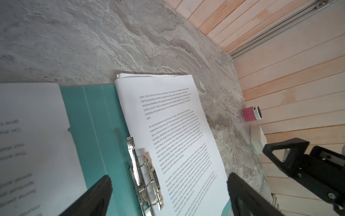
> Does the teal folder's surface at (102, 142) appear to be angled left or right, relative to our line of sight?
Right
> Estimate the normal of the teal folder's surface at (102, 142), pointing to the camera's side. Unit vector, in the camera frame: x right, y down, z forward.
(0.70, -0.27, -0.66)
